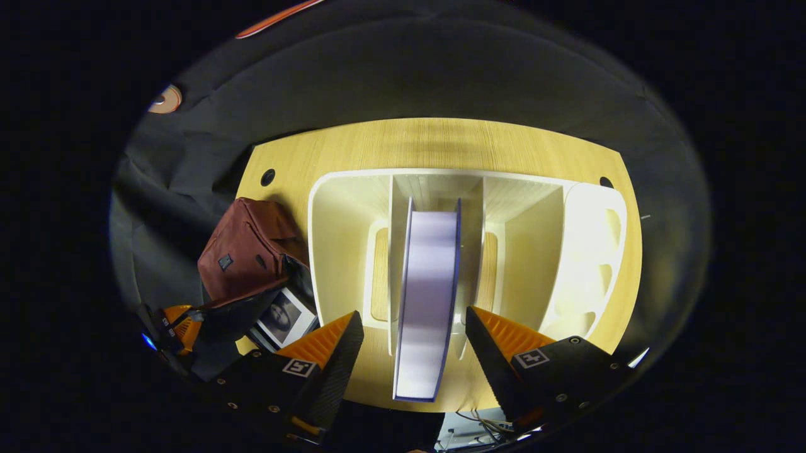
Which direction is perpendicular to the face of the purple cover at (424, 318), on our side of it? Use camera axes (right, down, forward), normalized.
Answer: (-0.16, -0.19, -0.97)
